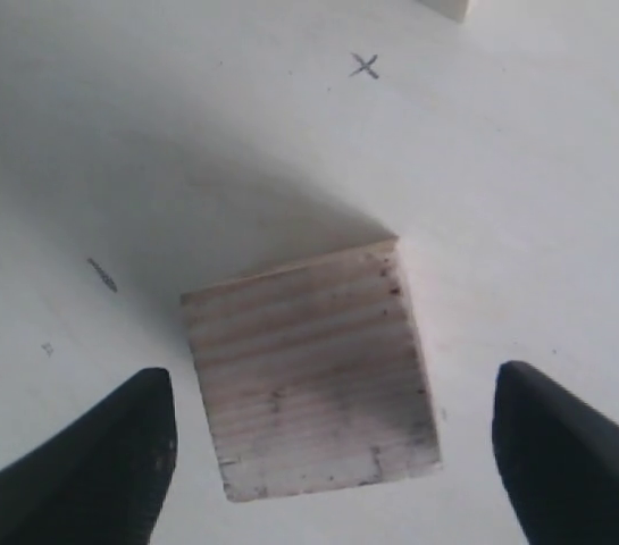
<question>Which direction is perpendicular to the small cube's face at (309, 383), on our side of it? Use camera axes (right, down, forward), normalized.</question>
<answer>(-0.20, 0.10, -0.97)</answer>
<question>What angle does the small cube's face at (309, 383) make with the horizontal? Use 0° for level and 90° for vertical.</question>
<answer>0 degrees</answer>
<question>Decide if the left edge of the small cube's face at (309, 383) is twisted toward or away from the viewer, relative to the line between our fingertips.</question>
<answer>away</answer>
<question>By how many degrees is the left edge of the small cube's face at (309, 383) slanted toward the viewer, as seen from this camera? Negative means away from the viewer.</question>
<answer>-12</answer>
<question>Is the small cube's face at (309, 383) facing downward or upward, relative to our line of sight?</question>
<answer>down</answer>
